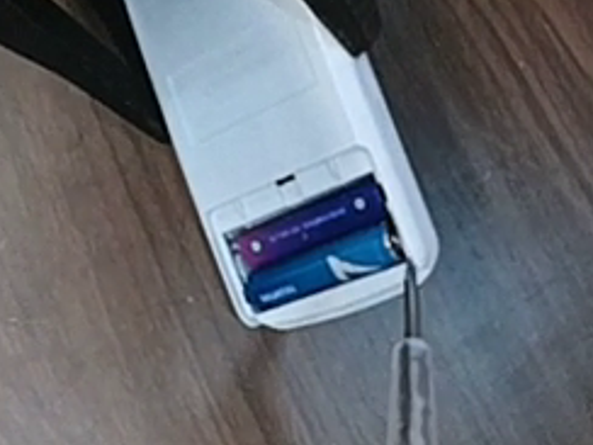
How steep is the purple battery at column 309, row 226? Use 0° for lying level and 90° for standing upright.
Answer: 33 deg
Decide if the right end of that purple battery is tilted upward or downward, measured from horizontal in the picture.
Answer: Upward
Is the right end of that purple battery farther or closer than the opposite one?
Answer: Closer
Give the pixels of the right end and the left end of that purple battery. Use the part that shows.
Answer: column 383, row 196 and column 235, row 257
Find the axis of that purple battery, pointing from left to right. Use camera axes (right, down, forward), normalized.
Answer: x=0.80, y=-0.33, z=-0.49
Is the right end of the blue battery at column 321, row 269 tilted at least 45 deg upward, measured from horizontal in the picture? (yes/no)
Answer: No
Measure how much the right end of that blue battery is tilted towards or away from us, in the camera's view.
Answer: 30 deg towards us
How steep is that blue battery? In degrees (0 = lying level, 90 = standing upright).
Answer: 33 deg
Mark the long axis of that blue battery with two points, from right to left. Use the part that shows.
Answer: column 395, row 242 and column 246, row 296
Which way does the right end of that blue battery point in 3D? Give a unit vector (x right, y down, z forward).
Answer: x=0.80, y=-0.32, z=-0.50
